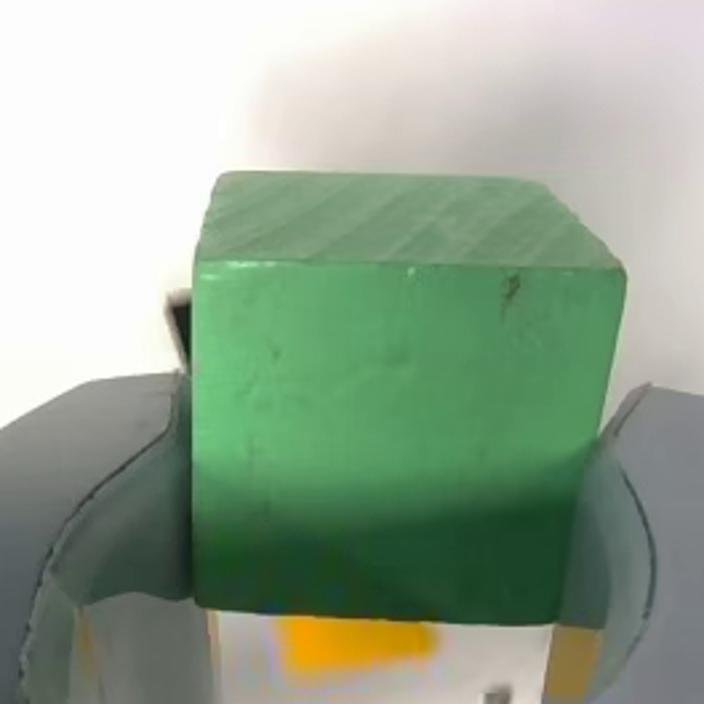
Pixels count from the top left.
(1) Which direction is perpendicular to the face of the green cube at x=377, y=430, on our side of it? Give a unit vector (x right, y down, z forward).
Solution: x=0.02, y=0.30, z=-0.95
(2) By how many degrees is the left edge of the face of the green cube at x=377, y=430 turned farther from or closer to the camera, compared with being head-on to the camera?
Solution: closer by 2°
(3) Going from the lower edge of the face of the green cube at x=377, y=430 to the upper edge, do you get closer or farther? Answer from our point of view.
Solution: closer
